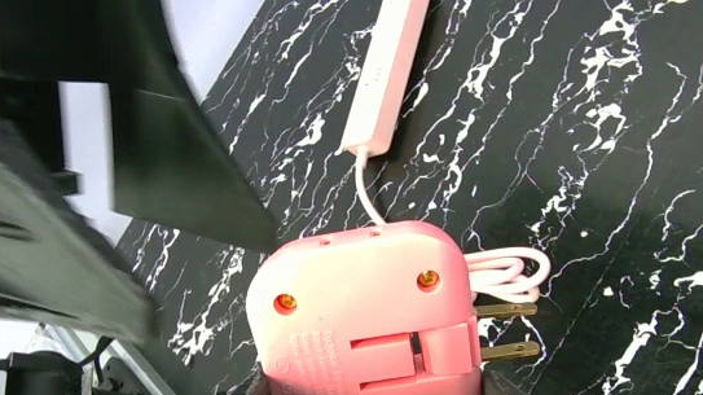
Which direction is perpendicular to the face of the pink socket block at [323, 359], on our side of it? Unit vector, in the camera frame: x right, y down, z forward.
x=-0.05, y=0.19, z=-0.98
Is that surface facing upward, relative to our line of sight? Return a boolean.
false
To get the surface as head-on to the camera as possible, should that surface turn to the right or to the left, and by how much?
turn it to the right by 6°
